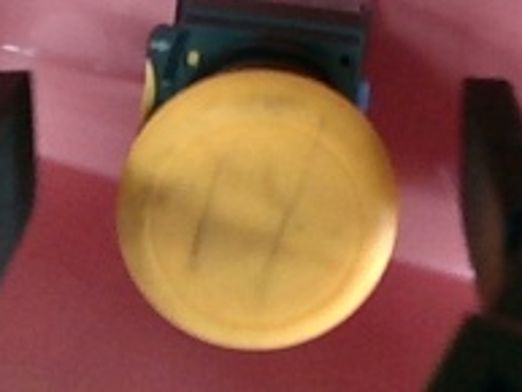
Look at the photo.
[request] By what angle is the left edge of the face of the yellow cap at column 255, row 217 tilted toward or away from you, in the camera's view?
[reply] Away by 2 deg.
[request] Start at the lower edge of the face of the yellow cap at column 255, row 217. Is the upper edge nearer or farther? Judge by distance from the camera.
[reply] Nearer.
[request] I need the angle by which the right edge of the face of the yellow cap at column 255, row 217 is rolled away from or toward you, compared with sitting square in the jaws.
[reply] Away by 1 deg.
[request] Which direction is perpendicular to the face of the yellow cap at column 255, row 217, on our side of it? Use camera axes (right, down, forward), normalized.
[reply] (-0.03, 0.37, -0.93)
